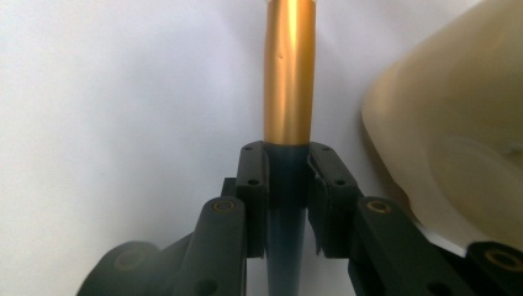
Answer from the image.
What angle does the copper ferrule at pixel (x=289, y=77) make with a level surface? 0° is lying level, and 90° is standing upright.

16°.

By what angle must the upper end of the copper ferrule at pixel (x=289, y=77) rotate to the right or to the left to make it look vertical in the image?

Turn it to the left by 1°.

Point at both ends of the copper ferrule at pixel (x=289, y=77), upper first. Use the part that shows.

(x=290, y=0) and (x=287, y=145)

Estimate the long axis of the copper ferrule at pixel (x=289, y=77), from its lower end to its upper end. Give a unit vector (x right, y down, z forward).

x=0.00, y=-0.96, z=-0.28

